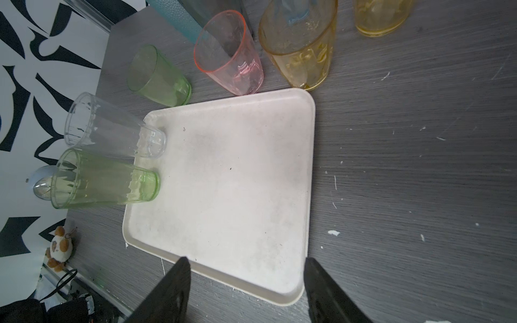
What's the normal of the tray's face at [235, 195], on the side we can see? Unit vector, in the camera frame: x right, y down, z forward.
[-0.41, -0.18, -0.90]

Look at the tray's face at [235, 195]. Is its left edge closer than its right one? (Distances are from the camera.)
nope

